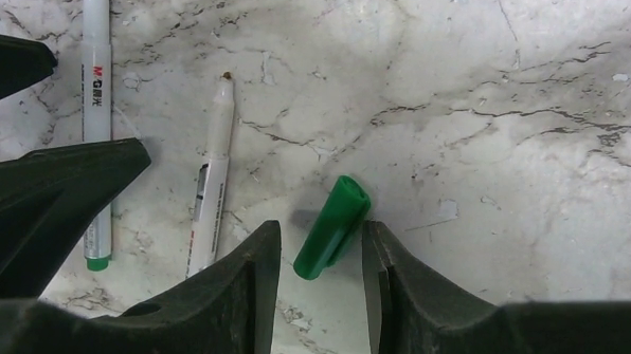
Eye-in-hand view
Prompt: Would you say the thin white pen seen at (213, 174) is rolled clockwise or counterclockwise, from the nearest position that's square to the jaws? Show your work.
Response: Ends: upper (228, 72); lower (197, 278)
Axis, lower to upper (right, down, forward): [0.21, -0.93, -0.30]
Fingers: [0.02, -0.77, 0.64]
Result: CW

